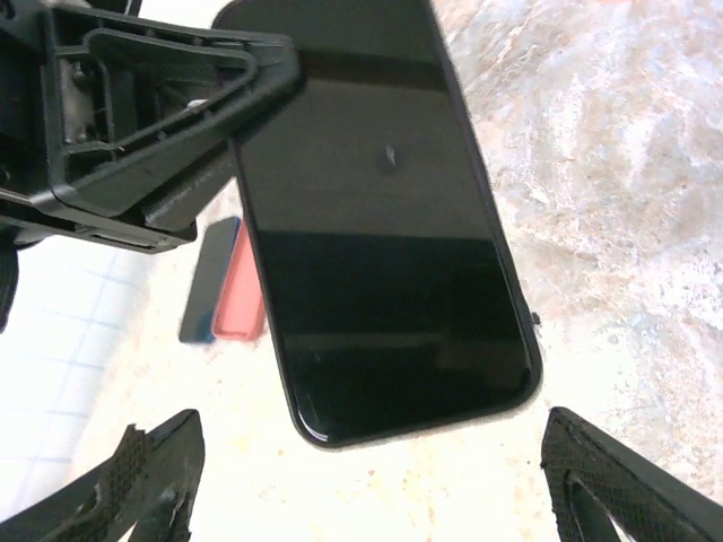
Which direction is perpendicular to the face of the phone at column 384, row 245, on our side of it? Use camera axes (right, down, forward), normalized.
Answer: [-0.21, -0.09, -0.97]
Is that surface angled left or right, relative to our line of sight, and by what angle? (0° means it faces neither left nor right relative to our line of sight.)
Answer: 9 deg left
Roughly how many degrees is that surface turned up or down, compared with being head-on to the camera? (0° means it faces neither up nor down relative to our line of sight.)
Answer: 8 deg up
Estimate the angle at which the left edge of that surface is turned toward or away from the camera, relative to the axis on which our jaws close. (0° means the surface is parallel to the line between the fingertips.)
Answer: 11 deg away from the camera
